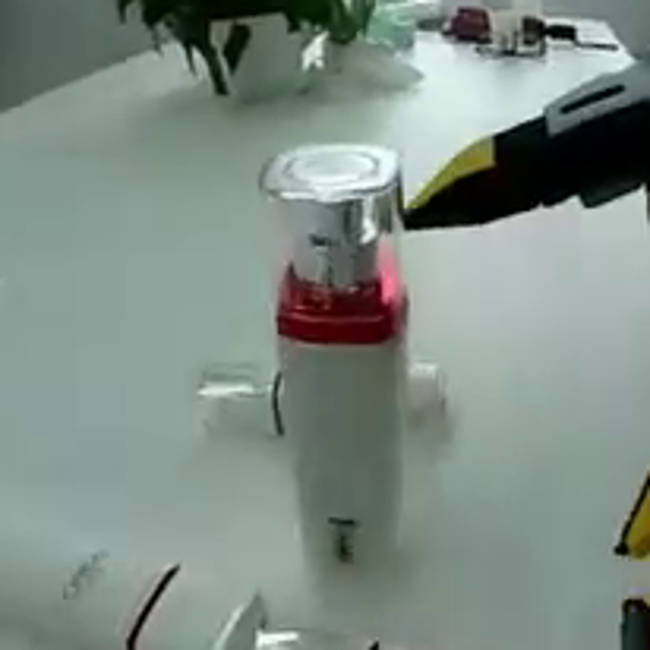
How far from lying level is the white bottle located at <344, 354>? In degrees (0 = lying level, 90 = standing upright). 85 deg
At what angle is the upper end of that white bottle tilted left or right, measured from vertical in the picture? left by 1 deg
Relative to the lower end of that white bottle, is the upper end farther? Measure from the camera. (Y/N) N
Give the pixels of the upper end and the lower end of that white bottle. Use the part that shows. <338, 145> and <342, 563>
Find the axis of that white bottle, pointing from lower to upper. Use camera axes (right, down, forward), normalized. [-0.03, -0.88, -0.47]
